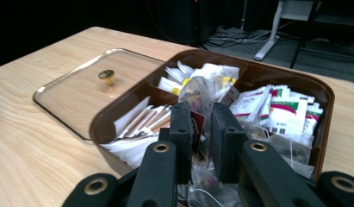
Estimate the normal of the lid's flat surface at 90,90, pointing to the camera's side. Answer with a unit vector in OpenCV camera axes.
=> x=-0.10, y=-0.73, z=-0.67
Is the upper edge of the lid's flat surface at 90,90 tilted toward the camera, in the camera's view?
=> nope
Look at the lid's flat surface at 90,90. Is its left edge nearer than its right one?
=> nope
